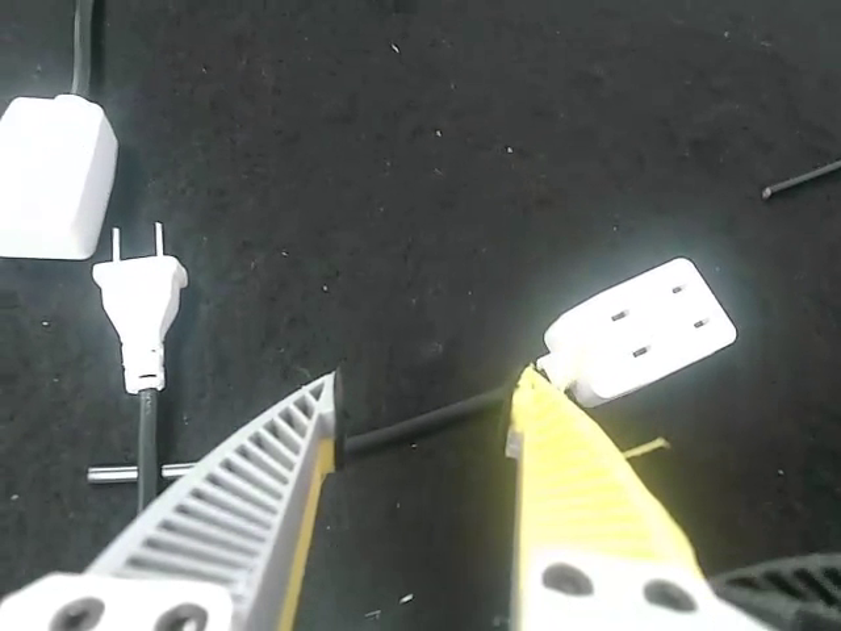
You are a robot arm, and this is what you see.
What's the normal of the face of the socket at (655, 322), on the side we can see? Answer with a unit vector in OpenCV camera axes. [0.02, -0.38, -0.93]
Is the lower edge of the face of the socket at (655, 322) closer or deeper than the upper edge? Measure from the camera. closer
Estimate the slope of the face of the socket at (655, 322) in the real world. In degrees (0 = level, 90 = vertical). 5°
